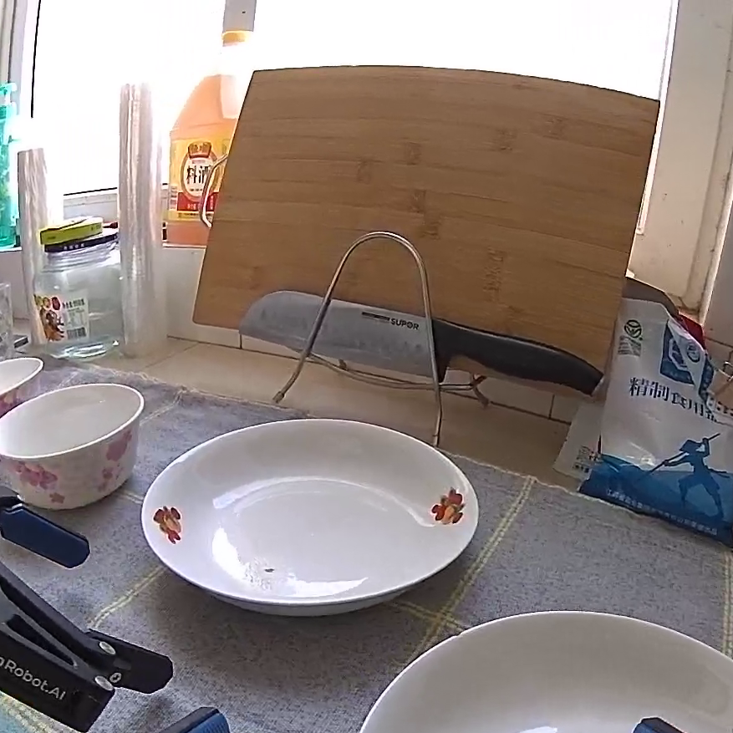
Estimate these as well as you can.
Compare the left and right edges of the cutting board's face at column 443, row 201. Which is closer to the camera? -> The right edge.
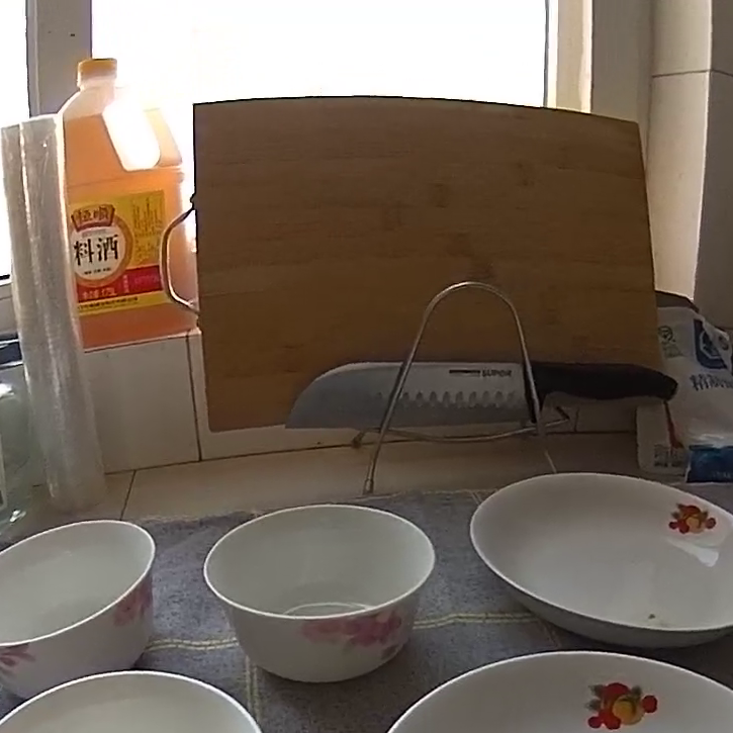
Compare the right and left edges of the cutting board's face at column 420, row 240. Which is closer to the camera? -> The left edge.
